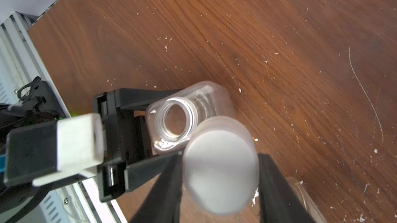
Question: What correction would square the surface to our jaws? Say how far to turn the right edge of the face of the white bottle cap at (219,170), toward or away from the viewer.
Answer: turn it away from the viewer by 2°

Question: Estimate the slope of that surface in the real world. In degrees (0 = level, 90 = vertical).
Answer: 10°

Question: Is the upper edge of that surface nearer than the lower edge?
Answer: yes

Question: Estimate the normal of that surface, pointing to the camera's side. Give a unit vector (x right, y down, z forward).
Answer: (-0.11, 0.15, -0.98)

